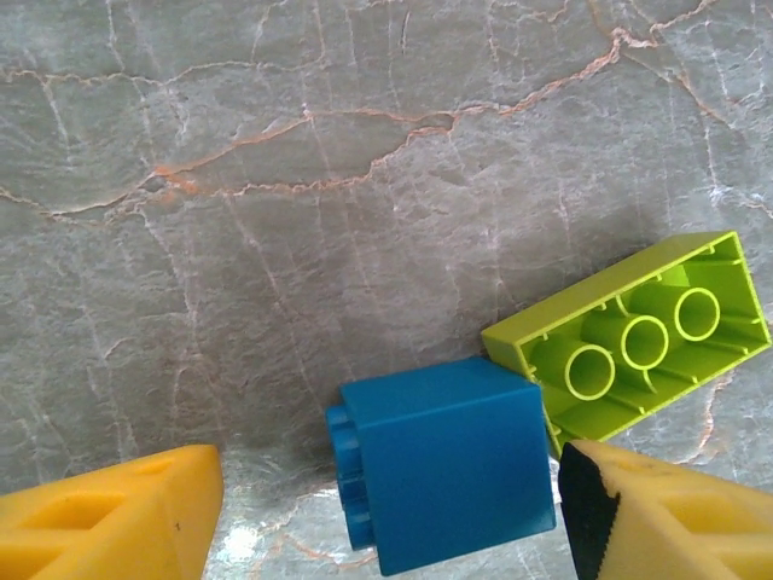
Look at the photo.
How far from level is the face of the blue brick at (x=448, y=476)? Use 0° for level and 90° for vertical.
2°.
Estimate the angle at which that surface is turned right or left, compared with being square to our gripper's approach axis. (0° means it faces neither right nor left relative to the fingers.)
Right by 12°.
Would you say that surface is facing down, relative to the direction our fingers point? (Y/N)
N
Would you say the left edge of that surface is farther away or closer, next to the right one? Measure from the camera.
Closer.
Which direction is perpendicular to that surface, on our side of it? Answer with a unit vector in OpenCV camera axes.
[0.18, 0.03, -0.98]
